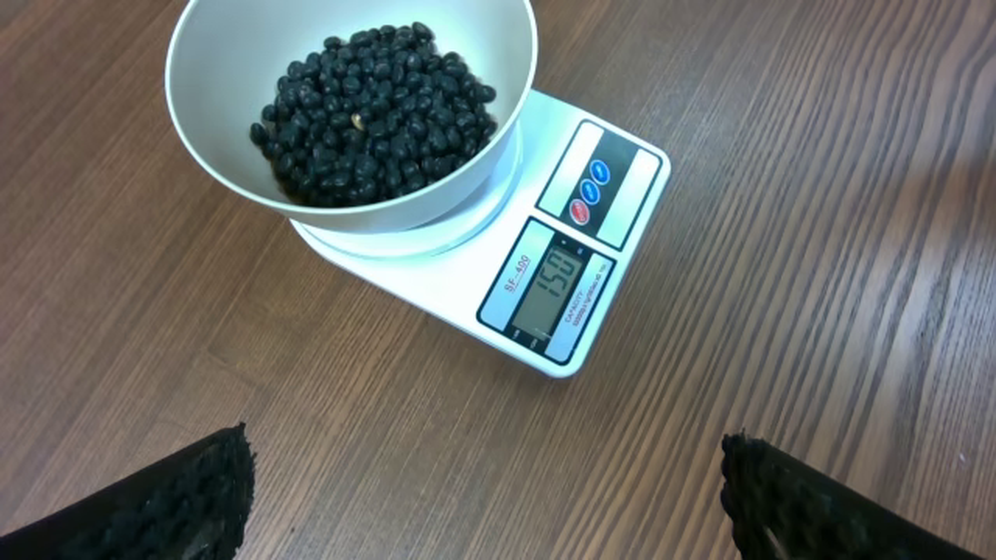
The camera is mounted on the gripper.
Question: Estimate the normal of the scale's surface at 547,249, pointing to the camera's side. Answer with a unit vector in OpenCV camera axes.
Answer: (0.07, -0.25, -0.96)

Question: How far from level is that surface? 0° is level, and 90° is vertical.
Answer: 6 degrees

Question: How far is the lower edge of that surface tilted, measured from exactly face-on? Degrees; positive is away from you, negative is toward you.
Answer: -18

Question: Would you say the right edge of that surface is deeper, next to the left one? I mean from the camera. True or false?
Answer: true

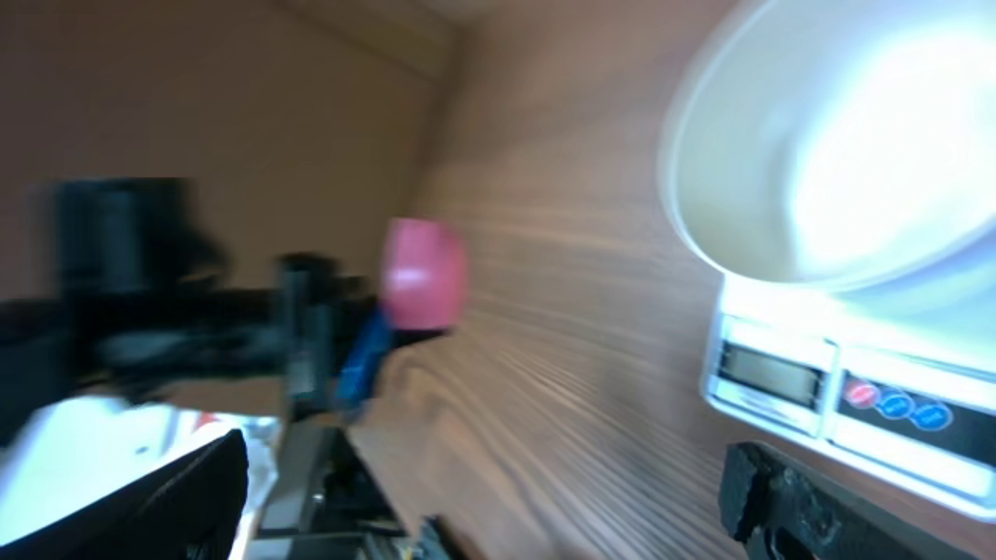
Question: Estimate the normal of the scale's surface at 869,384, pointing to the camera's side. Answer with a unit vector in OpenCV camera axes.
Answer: (-0.85, -0.11, -0.52)

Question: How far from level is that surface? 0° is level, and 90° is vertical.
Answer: 6 degrees

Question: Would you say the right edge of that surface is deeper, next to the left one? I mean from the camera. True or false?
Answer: false

